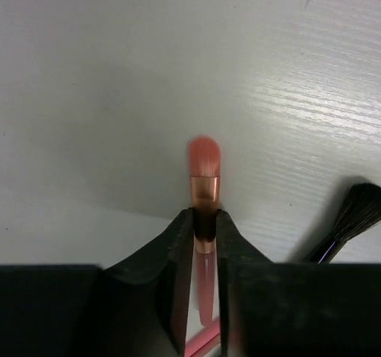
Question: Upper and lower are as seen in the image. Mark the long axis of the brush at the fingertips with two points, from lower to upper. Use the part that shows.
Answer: (206,326) and (205,137)

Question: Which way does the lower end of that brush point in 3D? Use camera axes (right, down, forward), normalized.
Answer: (0.03, 0.91, 0.41)

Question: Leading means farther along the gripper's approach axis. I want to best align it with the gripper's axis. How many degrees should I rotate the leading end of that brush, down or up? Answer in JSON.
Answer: {"turn": "down", "degrees": 64}

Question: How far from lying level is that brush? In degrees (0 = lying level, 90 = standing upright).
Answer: 3 degrees

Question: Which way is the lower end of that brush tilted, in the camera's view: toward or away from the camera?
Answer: away

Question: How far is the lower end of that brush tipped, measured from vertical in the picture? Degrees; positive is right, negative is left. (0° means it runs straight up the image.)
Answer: 0

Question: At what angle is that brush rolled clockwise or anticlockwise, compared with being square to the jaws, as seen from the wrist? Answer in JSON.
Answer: {"direction": "clockwise", "degrees": 1}

